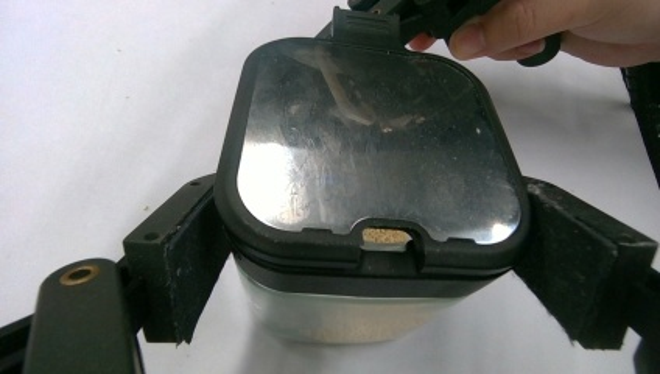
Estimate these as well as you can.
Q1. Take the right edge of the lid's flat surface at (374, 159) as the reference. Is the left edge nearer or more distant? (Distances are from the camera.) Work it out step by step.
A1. Normal (right, down, forward): x=0.12, y=-0.51, z=-0.85
Result: Nearer

